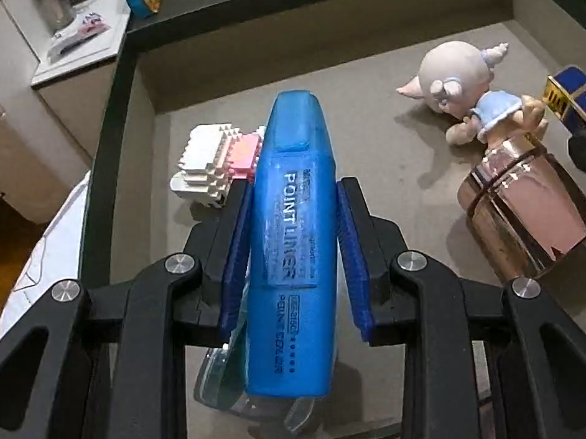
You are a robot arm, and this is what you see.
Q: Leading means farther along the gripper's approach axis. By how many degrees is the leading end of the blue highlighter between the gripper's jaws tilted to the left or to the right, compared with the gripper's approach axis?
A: 0°.
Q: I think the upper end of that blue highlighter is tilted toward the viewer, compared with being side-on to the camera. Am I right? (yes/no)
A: No.
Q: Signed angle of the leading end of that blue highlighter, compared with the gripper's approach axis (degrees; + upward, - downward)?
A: 36
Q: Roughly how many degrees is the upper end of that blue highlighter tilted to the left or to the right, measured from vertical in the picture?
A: 0°.
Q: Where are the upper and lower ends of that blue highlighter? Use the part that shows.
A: (x=293, y=90) and (x=294, y=397)
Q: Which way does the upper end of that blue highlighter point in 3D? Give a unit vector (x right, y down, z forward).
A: x=0.00, y=-0.95, z=0.33
